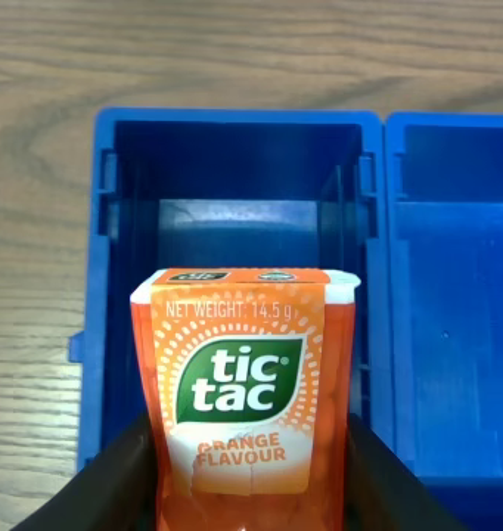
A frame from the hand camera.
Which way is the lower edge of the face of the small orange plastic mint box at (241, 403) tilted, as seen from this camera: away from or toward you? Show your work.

Normal (right, down, forward): [-0.01, 0.16, -0.99]
Result: away from me

